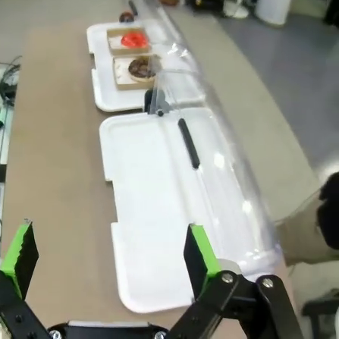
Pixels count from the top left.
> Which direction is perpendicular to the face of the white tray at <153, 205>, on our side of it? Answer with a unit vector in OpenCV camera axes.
x=0.13, y=-0.53, z=-0.84
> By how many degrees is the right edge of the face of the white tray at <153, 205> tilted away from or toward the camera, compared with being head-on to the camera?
Away by 6°.
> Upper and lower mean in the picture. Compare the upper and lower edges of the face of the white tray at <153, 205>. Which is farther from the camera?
Upper.
